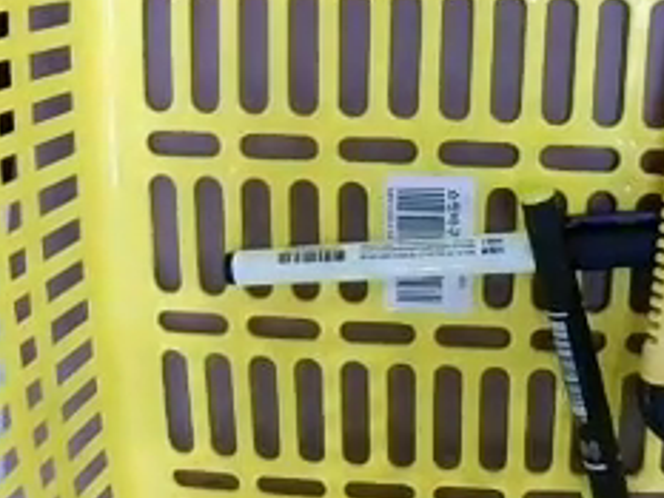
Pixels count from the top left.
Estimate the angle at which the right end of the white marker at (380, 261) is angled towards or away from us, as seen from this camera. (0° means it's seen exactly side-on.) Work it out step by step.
Ends: right (531, 253); left (228, 269)
Axis, left to right (right, down, forward): (0.99, -0.05, -0.15)
Result: 6 deg towards us
